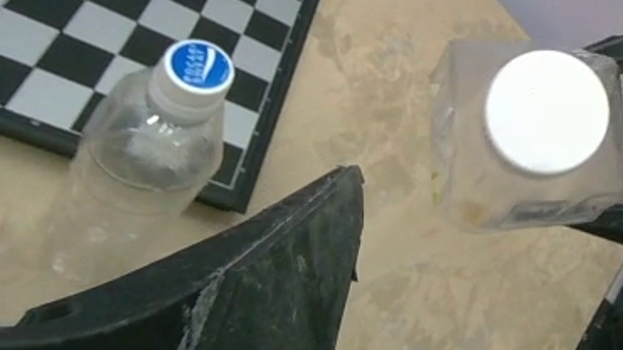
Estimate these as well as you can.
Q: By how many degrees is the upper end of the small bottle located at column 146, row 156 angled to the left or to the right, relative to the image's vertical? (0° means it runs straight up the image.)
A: 31 degrees right.
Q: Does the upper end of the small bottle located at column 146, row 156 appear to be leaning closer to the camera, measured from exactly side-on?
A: Yes.
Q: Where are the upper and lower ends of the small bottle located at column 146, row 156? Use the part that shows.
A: column 212, row 45 and column 70, row 283
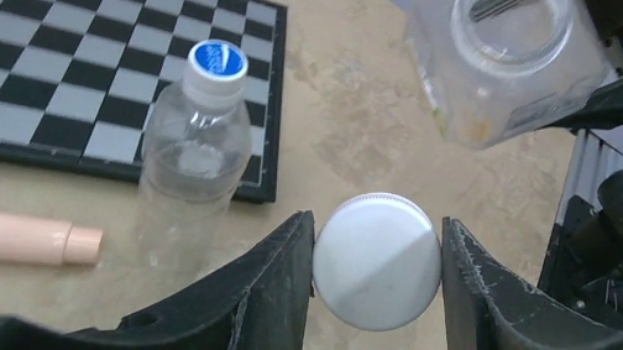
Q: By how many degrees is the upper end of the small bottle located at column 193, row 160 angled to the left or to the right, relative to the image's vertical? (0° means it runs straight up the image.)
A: 14 degrees right.
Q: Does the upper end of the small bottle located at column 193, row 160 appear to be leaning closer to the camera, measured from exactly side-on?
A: Yes.
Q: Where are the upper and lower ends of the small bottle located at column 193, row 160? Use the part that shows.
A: column 222, row 42 and column 163, row 285
